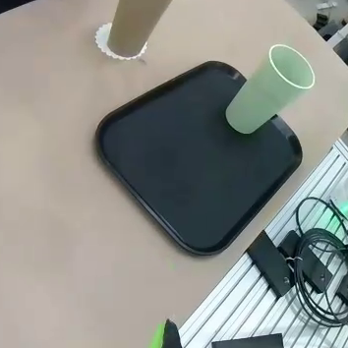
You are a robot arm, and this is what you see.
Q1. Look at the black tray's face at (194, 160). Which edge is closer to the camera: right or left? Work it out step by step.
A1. Normal (right, down, forward): x=0.35, y=-0.42, z=-0.84
Result: Left

